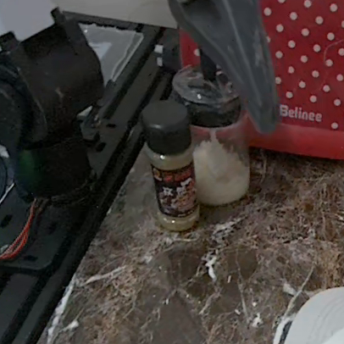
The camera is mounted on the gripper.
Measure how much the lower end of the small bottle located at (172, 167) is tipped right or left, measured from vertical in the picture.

Right by 8 deg.

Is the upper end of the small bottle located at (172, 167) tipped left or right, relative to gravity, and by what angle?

Left by 1 deg.

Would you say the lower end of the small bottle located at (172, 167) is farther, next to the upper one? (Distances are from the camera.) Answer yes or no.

Yes.

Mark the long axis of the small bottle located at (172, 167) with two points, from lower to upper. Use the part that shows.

(181, 231) and (162, 101)

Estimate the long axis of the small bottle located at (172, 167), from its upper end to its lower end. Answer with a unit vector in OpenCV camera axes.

(0.10, 0.80, 0.58)

